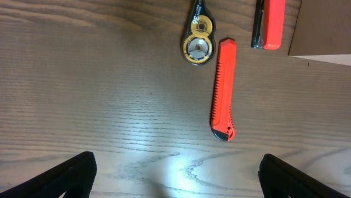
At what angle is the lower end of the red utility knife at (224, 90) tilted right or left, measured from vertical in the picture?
4 degrees left

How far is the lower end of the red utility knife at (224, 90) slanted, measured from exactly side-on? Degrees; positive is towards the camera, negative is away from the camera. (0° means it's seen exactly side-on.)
-6

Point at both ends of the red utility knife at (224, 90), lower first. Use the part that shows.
(220, 140) and (227, 38)

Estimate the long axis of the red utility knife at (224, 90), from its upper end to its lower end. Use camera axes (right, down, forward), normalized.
(-0.03, 0.99, 0.16)

